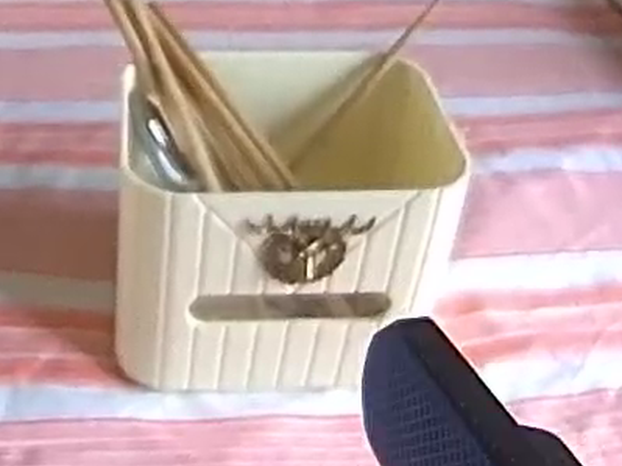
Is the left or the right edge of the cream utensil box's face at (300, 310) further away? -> The right edge
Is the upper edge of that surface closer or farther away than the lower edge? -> Closer
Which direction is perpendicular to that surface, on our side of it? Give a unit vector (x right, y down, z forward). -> (0.15, 0.63, -0.76)
